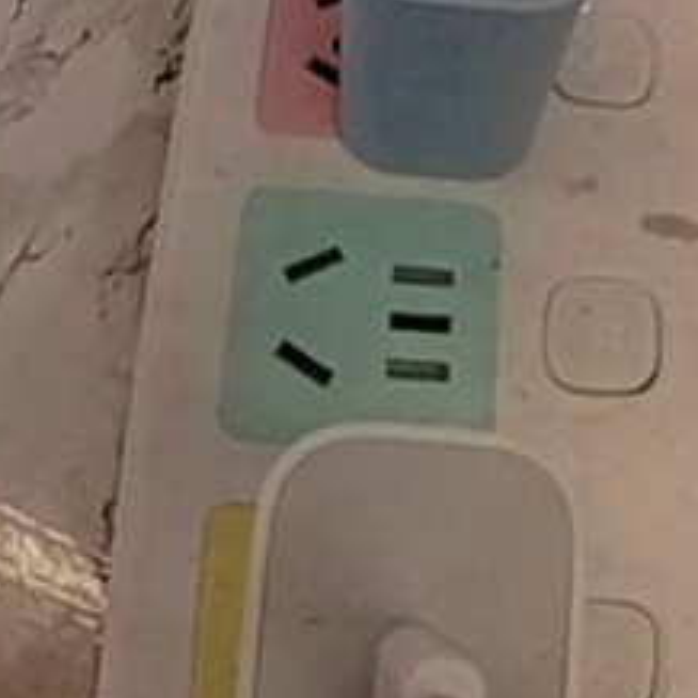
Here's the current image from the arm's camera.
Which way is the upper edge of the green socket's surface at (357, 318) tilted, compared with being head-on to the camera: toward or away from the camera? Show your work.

Normal (right, down, forward): x=-0.02, y=-0.28, z=-0.96
Result: away

